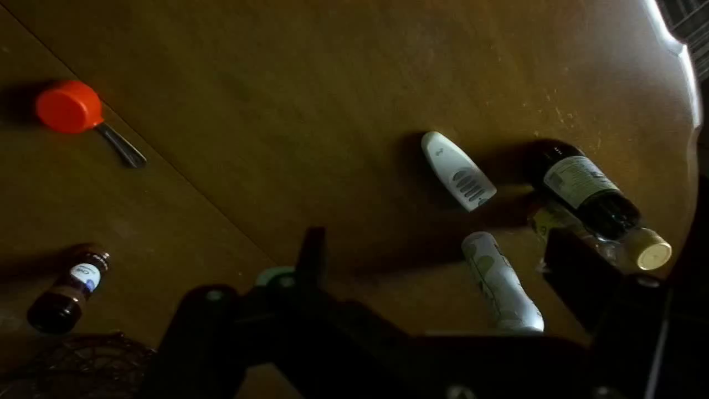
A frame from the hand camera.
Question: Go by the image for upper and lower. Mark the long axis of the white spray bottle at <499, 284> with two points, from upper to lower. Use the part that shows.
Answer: <472, 233> and <529, 339>

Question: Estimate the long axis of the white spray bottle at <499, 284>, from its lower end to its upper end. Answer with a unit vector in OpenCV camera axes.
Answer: x=-0.07, y=-0.51, z=0.86

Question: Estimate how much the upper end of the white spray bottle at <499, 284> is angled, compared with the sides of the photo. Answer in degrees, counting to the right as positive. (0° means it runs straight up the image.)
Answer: -28

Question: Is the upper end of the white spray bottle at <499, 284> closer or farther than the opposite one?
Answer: Farther

